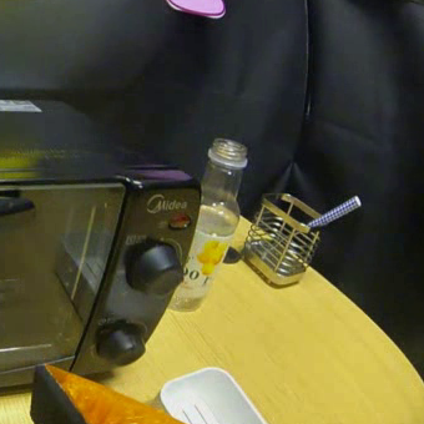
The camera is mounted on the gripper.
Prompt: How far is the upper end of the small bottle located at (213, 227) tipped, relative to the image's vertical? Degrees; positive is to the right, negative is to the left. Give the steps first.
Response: Ends: upper (229, 139); lower (186, 313)
Result: 14

